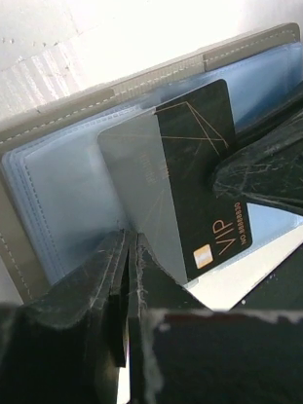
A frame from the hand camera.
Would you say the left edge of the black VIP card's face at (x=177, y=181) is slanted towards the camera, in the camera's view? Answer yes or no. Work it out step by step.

Normal (right, down, forward): x=0.43, y=0.39, z=-0.82
Result: Yes.

